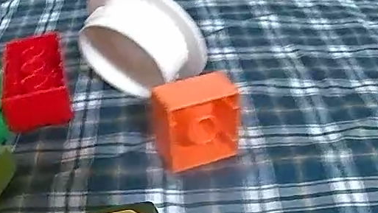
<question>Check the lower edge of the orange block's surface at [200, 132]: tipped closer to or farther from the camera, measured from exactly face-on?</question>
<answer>Farther</answer>
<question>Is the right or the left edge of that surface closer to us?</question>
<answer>Left</answer>
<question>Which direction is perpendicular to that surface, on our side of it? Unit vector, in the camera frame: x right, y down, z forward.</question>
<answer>x=0.43, y=0.43, z=-0.79</answer>
